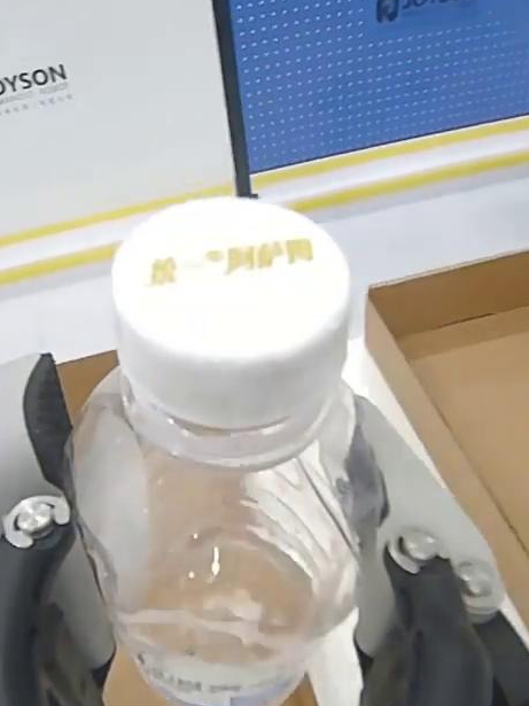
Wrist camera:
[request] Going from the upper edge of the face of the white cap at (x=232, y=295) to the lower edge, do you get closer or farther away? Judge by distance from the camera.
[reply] Closer.
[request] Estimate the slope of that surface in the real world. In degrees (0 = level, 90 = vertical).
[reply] 11 degrees.
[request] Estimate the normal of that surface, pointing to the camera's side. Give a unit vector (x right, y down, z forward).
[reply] (0.04, -0.61, -0.79)
